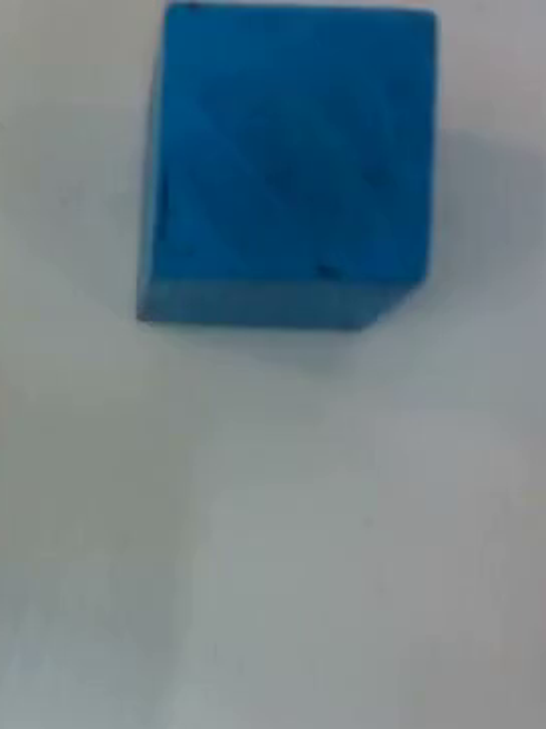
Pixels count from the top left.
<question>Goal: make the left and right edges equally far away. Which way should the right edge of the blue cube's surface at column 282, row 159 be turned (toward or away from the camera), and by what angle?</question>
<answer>Turn it 9 degrees toward the camera.</answer>
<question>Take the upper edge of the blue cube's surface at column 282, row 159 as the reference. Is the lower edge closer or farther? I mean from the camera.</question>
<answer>Closer.</answer>
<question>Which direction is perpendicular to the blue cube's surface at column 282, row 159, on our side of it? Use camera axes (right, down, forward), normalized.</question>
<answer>(0.14, -0.17, -0.98)</answer>
